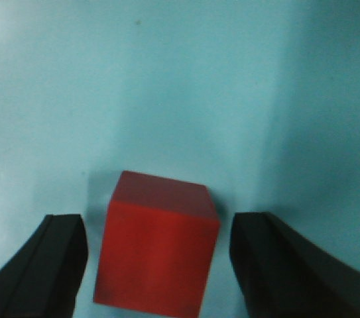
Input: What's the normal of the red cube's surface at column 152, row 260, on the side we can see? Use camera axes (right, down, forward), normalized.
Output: [0.03, 0.19, -0.98]
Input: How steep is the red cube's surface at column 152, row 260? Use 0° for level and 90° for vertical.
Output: 3 degrees
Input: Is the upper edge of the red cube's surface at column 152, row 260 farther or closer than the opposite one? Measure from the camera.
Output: closer
